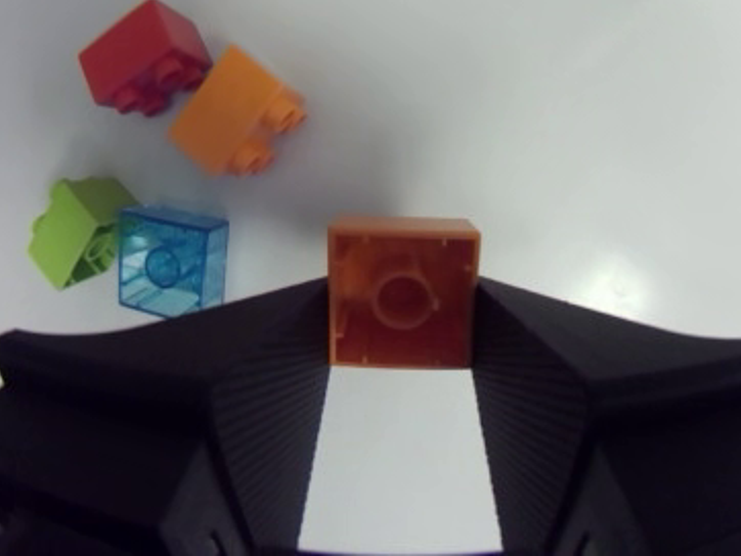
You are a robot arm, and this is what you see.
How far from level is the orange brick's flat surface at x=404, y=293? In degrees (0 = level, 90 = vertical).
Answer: 3 deg
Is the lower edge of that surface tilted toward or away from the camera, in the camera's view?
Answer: away from the camera
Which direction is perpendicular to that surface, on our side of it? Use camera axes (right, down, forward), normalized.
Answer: x=-0.10, y=0.23, z=-0.97
